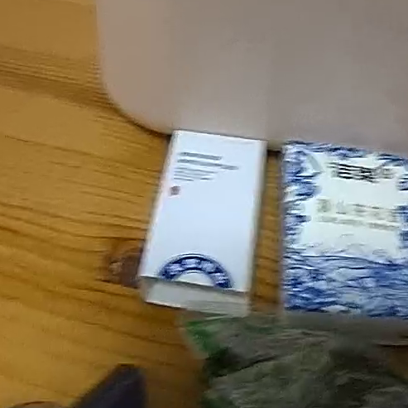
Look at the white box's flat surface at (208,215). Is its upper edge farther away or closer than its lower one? farther away
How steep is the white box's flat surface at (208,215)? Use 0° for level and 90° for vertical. 2 degrees
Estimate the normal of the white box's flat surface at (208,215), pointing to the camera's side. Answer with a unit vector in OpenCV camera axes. x=0.07, y=-0.60, z=-0.80
